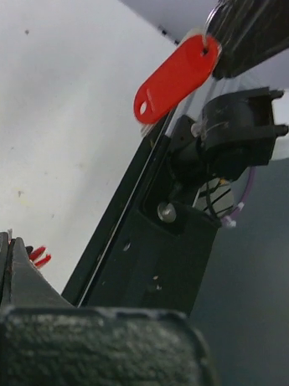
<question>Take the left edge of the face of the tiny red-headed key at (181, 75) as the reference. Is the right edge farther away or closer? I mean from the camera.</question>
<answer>closer</answer>
